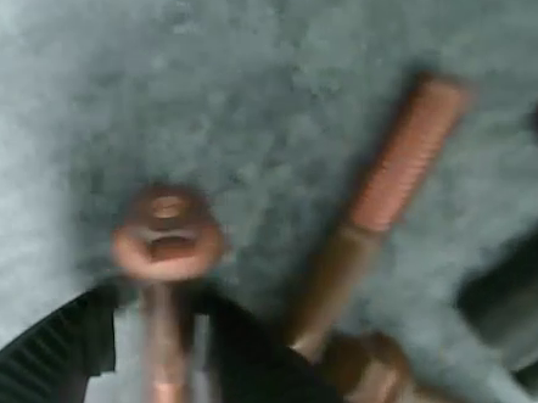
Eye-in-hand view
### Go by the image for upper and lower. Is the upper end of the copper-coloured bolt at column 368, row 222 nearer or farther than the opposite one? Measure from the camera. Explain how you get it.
Ends: upper column 453, row 82; lower column 291, row 348
Axis, lower to upper (right, down, forward): [0.39, -0.83, -0.40]
Result: nearer

